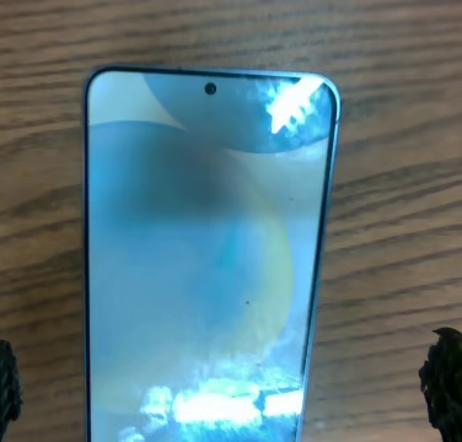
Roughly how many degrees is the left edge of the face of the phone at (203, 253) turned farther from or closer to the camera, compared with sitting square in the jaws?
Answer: Farther from the camera by 1°
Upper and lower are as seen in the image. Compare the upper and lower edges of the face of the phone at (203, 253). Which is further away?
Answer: The lower edge
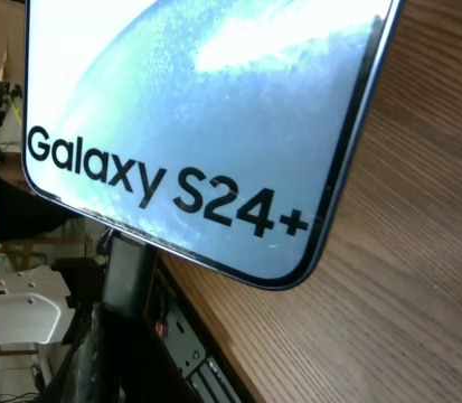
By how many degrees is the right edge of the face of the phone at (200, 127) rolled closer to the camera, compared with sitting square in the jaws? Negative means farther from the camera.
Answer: 34
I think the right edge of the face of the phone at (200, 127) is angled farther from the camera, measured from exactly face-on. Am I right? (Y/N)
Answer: N
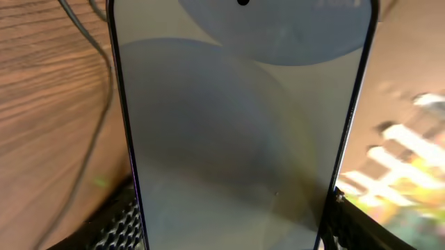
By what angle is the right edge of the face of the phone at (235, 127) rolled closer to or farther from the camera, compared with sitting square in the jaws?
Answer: Closer to the camera by 3°
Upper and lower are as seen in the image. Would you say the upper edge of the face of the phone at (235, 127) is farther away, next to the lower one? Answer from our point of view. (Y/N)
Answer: N
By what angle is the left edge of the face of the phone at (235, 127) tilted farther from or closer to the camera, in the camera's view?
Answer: 0°
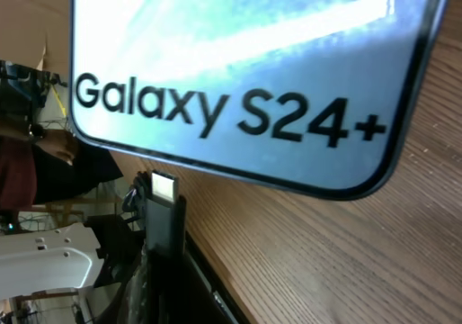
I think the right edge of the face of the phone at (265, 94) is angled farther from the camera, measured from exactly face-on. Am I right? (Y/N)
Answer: N
